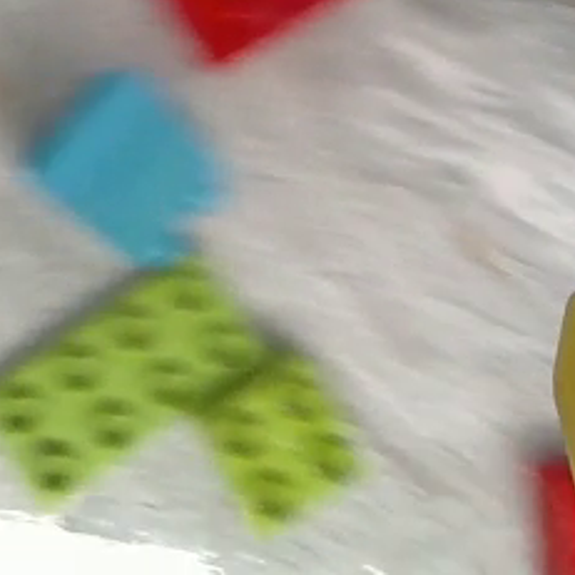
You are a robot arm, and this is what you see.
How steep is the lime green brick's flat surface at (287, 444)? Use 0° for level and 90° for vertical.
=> 2°
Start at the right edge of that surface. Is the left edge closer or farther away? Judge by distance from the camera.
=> closer
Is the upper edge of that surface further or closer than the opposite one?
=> closer
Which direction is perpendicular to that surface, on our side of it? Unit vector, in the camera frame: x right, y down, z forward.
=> (0.30, 0.14, -0.94)
